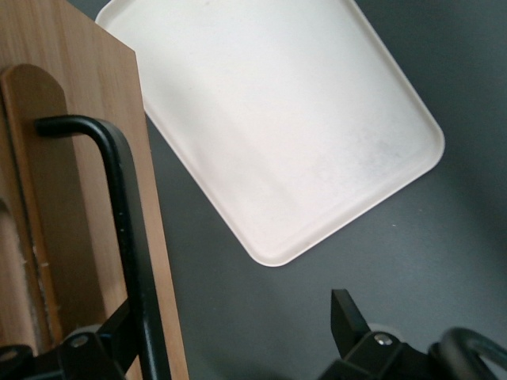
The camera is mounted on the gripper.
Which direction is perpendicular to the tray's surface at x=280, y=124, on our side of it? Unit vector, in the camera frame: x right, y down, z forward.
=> [-0.11, 0.13, -0.99]
